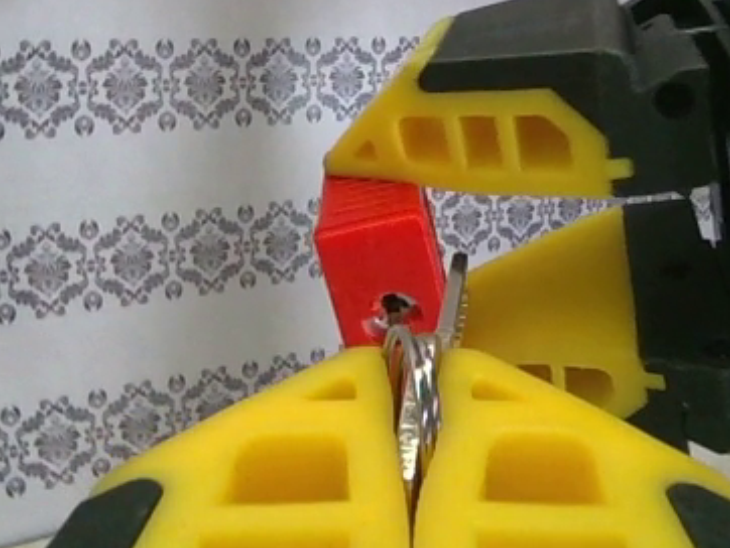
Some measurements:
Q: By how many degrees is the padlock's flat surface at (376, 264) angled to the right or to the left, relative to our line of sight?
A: 4° left
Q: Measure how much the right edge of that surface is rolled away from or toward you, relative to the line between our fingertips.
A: 1° toward
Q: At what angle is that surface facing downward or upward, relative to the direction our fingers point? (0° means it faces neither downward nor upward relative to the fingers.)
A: 10° up
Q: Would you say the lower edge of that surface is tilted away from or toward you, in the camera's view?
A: away
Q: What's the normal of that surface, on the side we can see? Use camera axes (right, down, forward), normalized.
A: x=-0.07, y=0.47, z=-0.88
